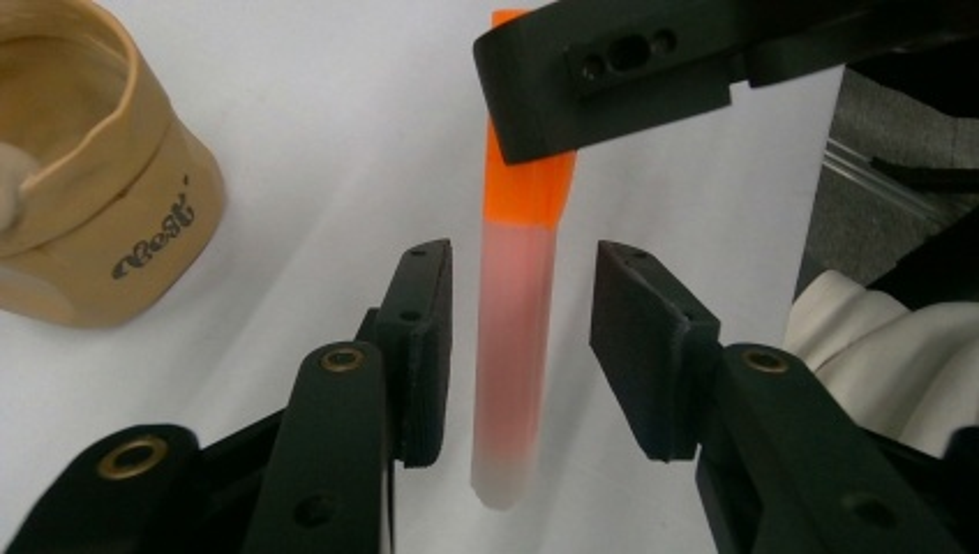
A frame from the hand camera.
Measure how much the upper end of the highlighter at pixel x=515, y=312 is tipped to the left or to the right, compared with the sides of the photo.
to the right by 5°
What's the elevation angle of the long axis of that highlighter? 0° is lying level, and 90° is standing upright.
40°
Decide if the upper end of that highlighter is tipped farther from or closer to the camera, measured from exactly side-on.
closer to the camera
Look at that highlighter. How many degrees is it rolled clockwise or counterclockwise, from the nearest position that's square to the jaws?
clockwise by 3°
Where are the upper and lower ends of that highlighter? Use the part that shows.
x=530, y=126 and x=499, y=508
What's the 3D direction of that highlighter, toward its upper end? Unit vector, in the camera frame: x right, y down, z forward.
[0.06, -0.94, -0.35]
